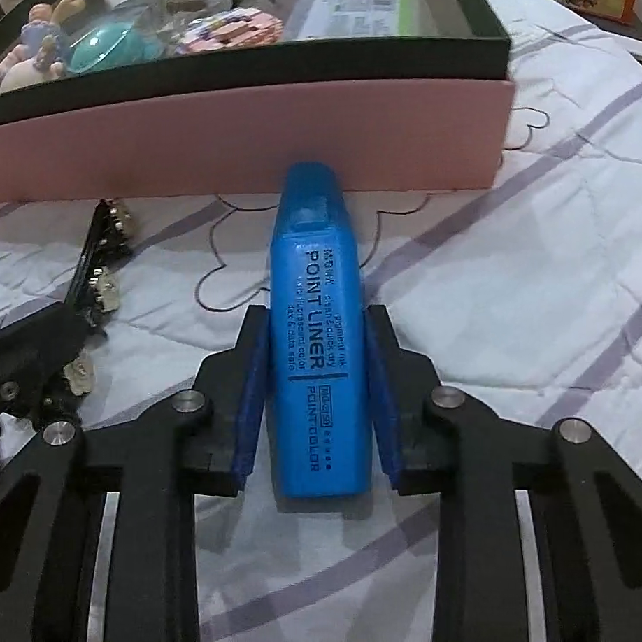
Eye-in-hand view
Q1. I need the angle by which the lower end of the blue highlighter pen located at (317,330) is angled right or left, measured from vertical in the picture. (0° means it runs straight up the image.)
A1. 4 degrees right

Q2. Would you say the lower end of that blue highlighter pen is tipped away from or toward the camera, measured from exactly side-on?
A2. toward

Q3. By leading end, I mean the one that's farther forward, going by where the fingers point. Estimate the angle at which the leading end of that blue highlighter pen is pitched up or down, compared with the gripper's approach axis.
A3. 40 degrees up

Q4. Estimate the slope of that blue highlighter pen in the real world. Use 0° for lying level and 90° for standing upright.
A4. 5 degrees

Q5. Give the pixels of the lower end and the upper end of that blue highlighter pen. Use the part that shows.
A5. (328,496) and (305,163)

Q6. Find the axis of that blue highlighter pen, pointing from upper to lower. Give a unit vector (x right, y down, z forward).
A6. (0.07, 0.93, -0.35)

